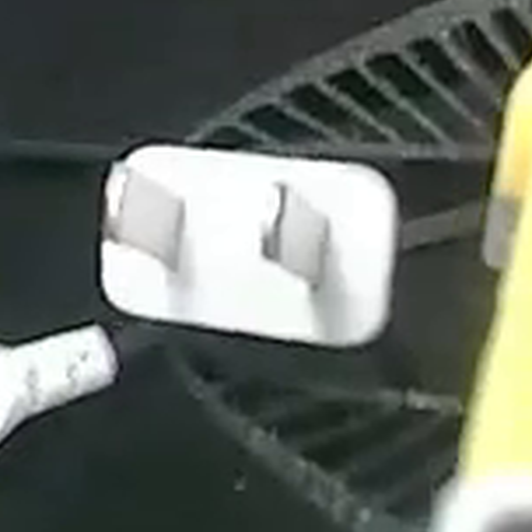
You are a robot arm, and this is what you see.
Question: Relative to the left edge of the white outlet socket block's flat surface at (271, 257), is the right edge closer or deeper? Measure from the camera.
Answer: closer

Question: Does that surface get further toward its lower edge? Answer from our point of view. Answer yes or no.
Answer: yes

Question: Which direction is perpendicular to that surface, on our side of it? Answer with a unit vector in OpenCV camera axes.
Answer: x=-0.30, y=0.52, z=-0.80

